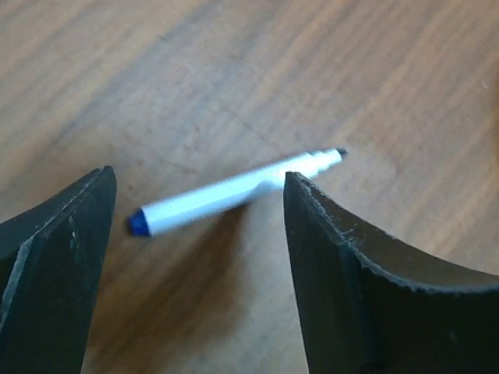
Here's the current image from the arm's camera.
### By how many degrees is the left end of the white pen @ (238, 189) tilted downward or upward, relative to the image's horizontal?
downward by 21°

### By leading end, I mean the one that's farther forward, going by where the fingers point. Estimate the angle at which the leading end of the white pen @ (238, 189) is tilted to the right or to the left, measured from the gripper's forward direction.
to the right by 65°

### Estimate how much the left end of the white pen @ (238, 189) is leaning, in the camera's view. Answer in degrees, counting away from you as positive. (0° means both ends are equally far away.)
-19

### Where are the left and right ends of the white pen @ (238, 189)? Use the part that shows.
(129, 230) and (345, 148)

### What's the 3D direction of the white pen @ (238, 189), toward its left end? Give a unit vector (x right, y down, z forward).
(-0.88, 0.34, -0.33)

